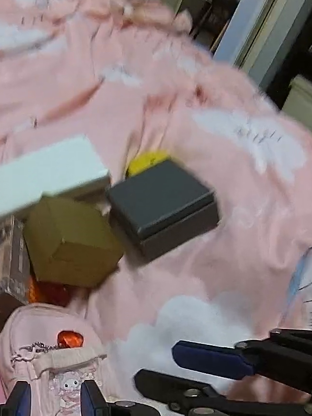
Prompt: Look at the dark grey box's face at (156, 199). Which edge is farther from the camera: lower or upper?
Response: The upper edge.

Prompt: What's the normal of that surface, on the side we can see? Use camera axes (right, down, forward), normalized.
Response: [-0.21, -0.72, -0.67]

